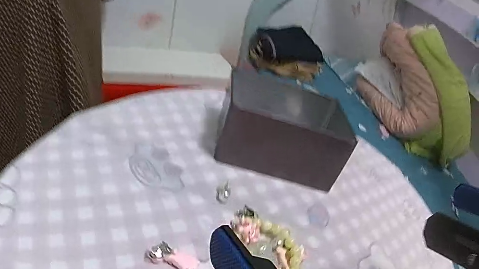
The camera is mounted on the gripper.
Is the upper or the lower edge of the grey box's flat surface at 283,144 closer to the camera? upper
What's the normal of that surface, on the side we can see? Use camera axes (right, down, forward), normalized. x=-0.01, y=0.55, z=-0.84
